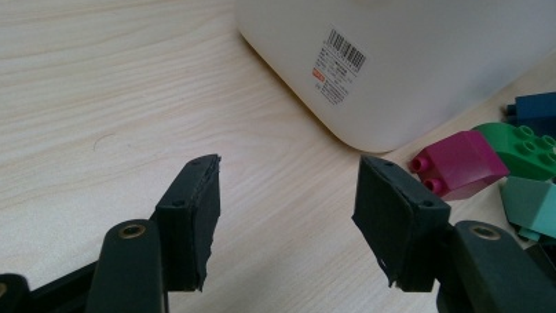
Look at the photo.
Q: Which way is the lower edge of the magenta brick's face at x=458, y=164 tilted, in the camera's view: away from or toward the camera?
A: toward the camera
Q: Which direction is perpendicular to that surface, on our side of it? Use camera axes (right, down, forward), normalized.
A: (-0.44, -0.40, -0.81)
